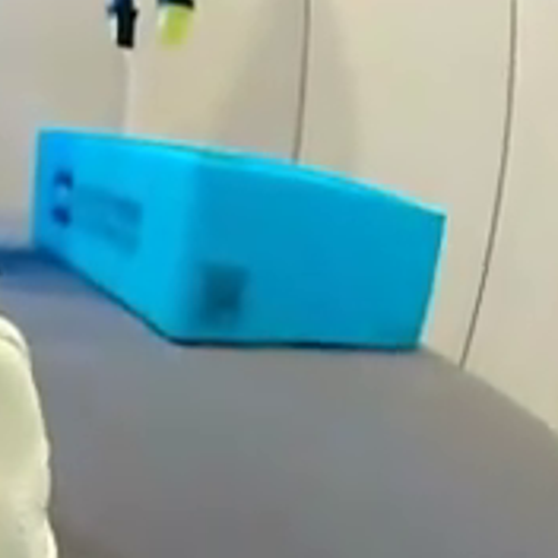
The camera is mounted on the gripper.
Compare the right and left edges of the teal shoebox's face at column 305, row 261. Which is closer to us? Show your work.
Normal (right, down, forward): [0.60, 0.28, -0.75]
Result: the left edge

